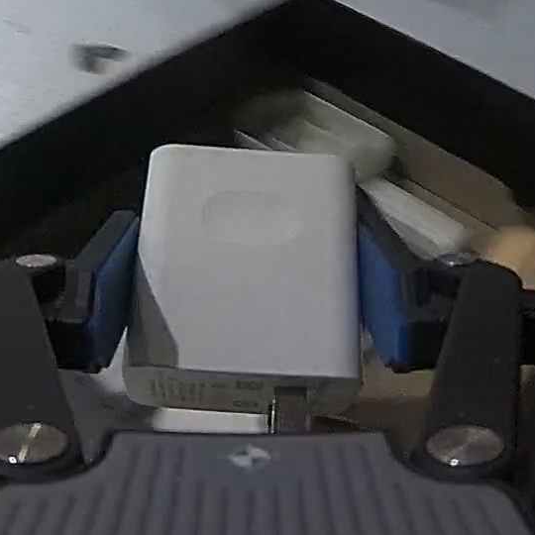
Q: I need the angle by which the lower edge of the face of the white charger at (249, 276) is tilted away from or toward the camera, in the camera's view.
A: 25 degrees toward.
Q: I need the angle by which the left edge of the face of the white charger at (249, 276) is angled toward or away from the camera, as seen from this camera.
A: 2 degrees toward.
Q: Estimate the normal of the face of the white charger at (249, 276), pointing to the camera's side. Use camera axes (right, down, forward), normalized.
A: [0.06, -0.44, -0.90]
